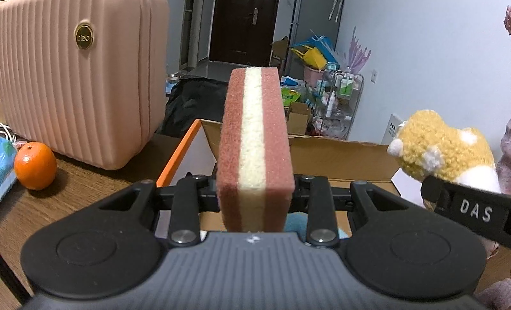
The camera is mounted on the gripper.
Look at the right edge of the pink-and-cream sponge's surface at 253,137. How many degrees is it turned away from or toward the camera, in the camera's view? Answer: 4 degrees toward
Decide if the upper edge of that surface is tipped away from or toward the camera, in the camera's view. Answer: Away
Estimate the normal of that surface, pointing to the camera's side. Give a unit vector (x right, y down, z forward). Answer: [-0.04, -0.64, -0.77]
